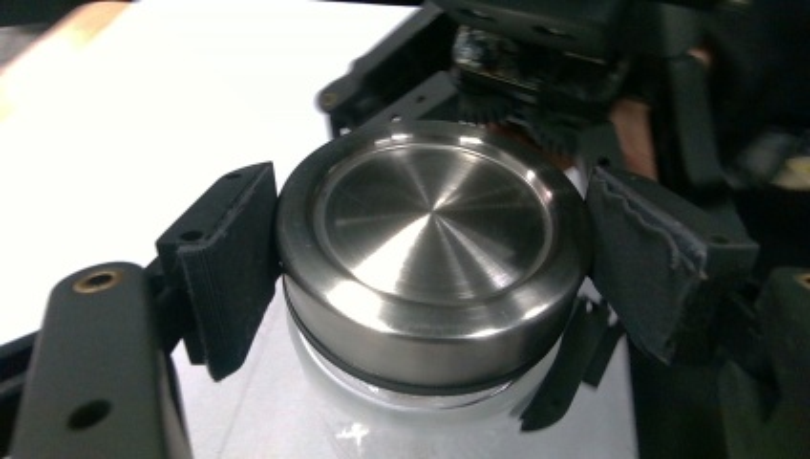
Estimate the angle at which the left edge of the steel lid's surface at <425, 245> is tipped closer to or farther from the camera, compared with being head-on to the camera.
4° closer to the camera
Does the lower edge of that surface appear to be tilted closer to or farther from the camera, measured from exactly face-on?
closer to the camera
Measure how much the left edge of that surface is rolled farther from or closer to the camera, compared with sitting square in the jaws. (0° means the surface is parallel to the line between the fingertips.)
1° closer to the camera
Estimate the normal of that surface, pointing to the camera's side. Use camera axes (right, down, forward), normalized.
[0.02, -0.63, -0.78]
